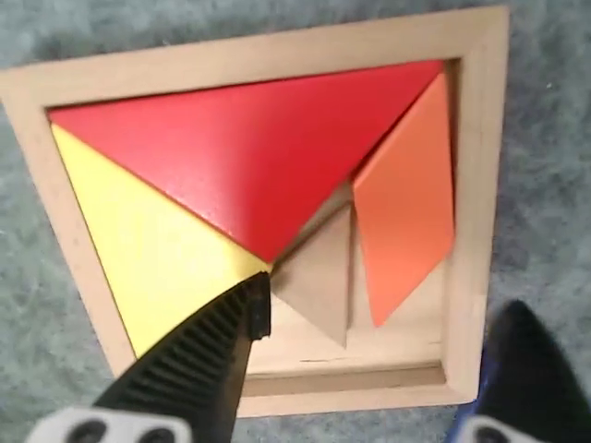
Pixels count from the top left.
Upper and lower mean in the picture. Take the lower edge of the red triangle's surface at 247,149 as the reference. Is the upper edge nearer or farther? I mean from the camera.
nearer

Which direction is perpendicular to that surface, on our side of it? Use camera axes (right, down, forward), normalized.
x=-0.06, y=0.40, z=-0.91

